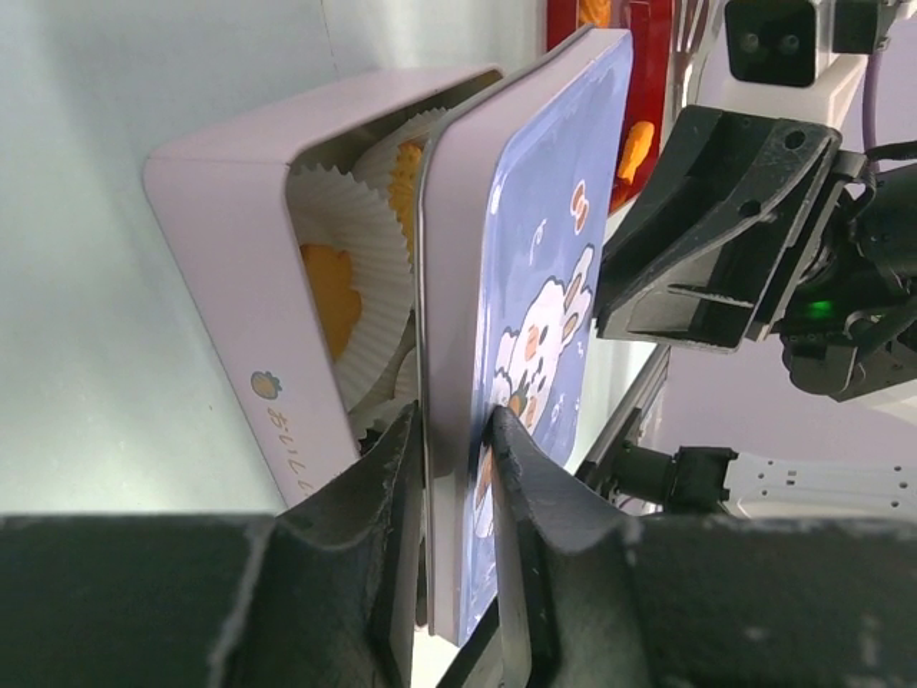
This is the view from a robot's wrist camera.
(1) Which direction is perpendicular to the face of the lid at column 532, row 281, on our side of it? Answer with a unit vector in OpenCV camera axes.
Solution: [0.88, 0.26, -0.39]
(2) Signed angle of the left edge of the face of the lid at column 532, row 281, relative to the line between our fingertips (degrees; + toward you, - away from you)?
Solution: 62
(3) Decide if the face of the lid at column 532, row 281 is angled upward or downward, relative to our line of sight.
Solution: downward
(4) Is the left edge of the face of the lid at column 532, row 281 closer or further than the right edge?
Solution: closer
